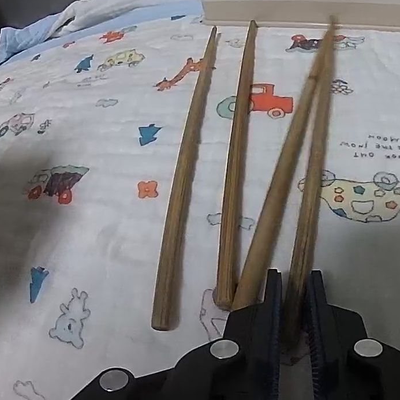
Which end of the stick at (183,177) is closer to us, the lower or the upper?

Lower

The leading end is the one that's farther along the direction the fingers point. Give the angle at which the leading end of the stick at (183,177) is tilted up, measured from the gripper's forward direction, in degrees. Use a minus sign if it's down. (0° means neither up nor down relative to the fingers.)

36

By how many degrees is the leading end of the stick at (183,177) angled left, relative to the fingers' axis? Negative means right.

4

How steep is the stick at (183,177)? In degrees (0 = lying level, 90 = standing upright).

0°

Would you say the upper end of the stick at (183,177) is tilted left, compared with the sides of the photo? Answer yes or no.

No

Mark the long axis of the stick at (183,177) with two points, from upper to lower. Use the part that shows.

(218,27) and (161,330)

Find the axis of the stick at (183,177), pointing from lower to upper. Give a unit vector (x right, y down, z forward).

(0.10, -0.79, 0.61)

